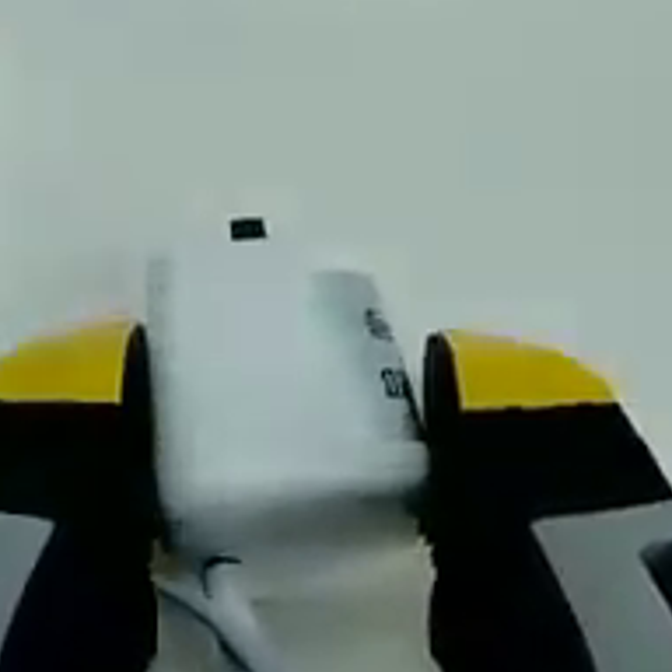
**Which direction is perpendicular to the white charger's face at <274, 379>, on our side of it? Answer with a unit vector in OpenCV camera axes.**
x=0.05, y=-0.70, z=-0.72

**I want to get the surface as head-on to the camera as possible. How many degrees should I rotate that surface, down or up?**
Turn it 41 degrees down

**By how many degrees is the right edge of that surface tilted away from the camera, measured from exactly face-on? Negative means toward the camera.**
0

